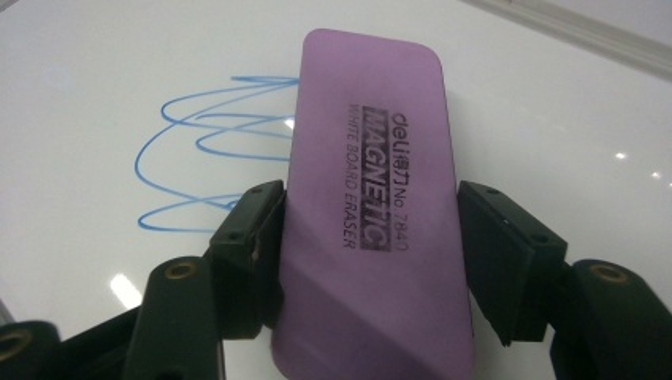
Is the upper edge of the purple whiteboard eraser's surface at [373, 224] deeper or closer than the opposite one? Deeper.
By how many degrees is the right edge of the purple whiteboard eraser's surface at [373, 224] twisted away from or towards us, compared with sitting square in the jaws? Away by 4 degrees.
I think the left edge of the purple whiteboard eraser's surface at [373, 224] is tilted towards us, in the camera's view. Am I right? Yes.
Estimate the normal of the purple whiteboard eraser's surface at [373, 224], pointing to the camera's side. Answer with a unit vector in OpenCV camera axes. [0.09, -0.38, -0.92]
